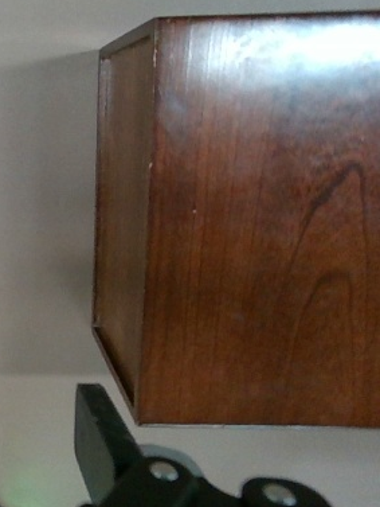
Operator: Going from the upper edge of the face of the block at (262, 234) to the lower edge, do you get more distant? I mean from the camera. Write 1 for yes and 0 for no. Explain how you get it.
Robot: Normal (right, down, forward): (0.34, 0.25, -0.91)
Result: 1
